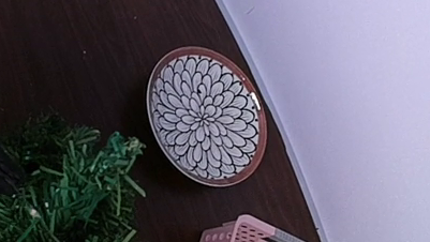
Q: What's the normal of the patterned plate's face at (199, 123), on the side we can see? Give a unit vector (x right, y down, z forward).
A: [0.58, -0.32, -0.75]
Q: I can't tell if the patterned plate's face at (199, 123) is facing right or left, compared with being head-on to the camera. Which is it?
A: right
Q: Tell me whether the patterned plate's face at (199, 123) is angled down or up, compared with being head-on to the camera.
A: up
